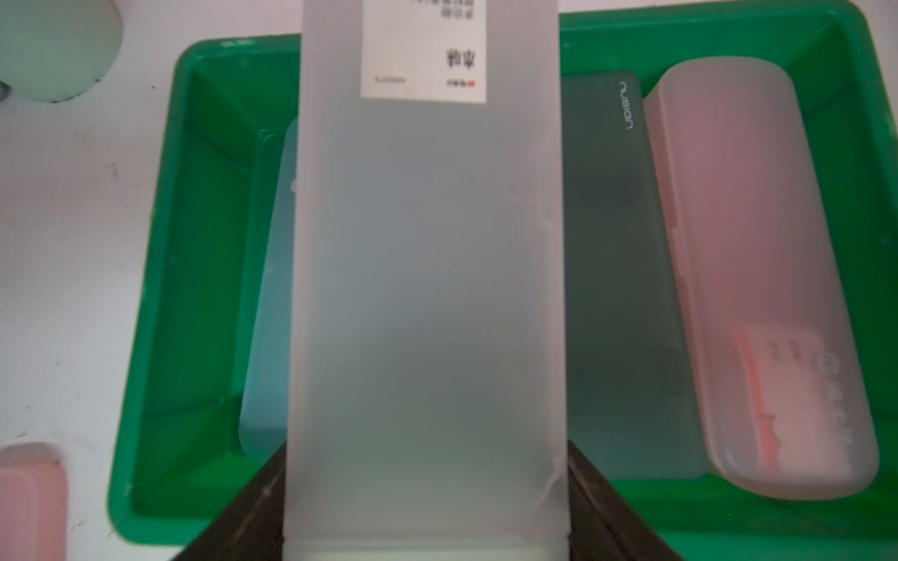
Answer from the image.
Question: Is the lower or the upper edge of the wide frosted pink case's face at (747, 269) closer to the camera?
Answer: the lower edge

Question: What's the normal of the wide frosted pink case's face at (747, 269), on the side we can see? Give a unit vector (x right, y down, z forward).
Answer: [-0.06, -0.19, -0.98]

